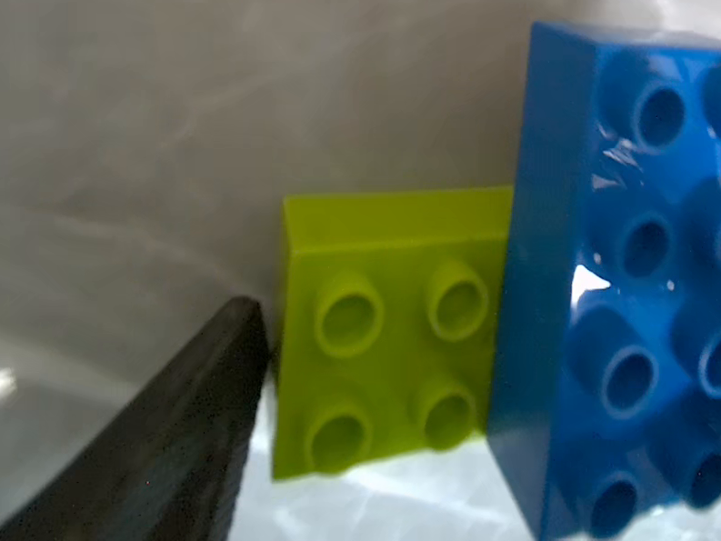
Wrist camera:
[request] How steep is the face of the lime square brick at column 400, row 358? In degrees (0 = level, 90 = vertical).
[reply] 5 degrees
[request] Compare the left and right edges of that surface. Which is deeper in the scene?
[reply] the right edge
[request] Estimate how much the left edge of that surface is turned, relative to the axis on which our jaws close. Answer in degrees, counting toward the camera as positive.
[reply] 21
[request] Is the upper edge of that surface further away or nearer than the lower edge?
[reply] nearer
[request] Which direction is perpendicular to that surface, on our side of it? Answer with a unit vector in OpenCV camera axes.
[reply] (0.16, 0.38, -0.91)
